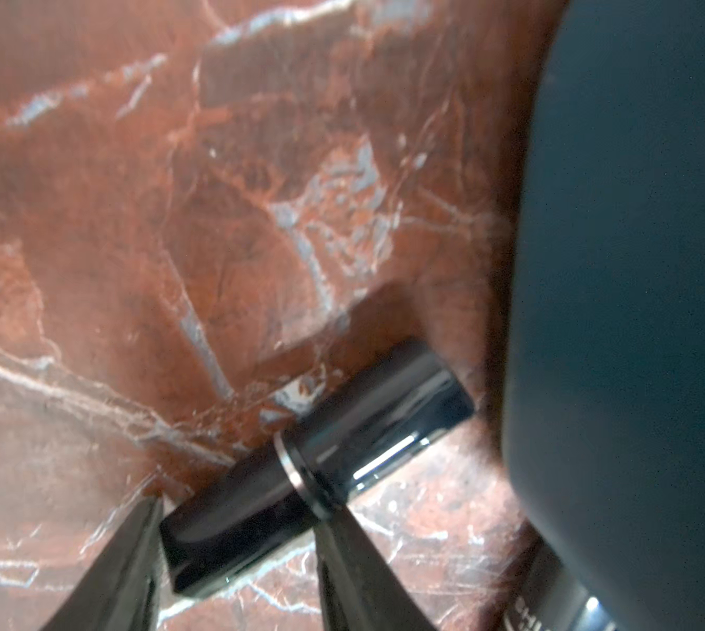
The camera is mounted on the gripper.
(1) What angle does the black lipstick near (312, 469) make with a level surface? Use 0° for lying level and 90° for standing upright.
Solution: 2°
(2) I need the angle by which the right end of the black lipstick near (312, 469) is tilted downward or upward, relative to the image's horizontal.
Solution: 36° up
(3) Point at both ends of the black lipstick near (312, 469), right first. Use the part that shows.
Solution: (448, 368) and (168, 574)
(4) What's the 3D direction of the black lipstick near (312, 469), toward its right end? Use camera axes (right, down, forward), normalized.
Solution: x=0.79, y=-0.60, z=0.14
